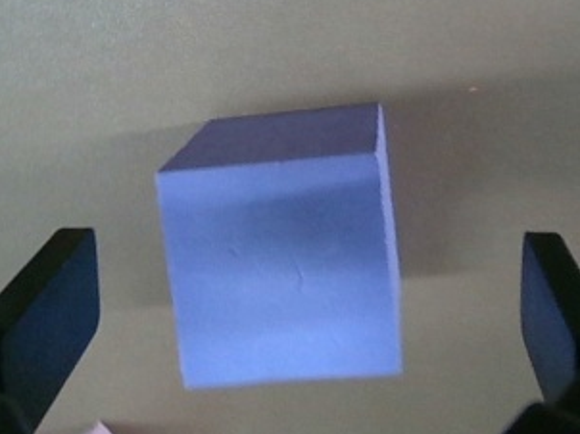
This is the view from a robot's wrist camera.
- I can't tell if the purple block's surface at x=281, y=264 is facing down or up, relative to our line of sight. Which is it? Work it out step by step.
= Normal (right, down, forward): x=-0.11, y=0.35, z=-0.93
Result: Down
